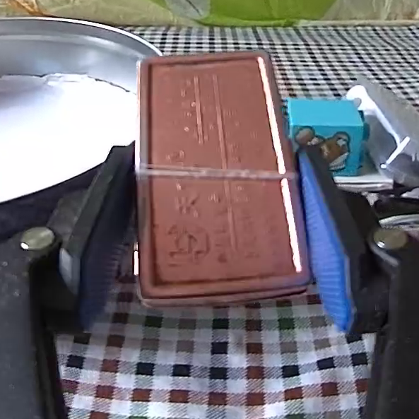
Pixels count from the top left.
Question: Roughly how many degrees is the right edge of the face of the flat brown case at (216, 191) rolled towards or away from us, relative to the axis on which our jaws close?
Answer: 1° away

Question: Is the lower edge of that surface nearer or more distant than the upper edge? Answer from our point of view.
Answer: nearer

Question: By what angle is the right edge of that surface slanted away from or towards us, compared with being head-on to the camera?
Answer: 2° away

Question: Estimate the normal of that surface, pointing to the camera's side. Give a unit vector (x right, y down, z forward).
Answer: [0.02, -0.35, -0.94]

